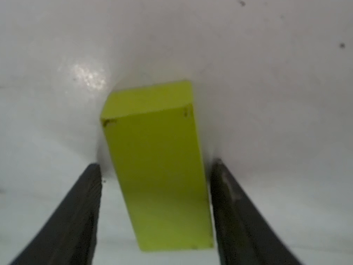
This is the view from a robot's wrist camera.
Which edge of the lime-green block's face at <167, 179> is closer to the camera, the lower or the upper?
upper
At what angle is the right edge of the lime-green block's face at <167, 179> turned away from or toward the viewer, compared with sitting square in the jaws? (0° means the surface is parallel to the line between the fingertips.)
3 degrees toward
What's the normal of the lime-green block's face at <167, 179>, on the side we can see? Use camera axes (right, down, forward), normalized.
(0.02, 0.64, -0.77)
